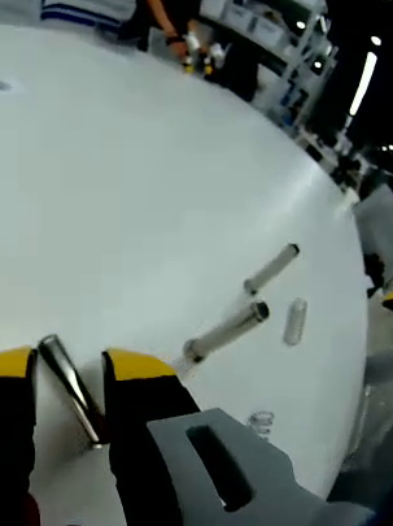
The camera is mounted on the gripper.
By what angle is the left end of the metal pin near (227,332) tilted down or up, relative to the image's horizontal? 33 deg down
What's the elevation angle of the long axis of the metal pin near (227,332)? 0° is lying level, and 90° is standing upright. 89 deg
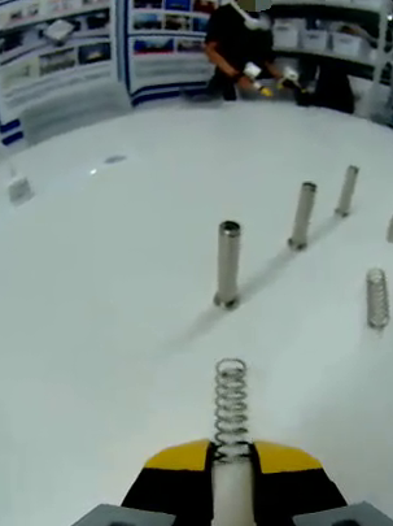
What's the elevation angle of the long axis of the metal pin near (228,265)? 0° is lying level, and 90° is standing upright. 90 deg
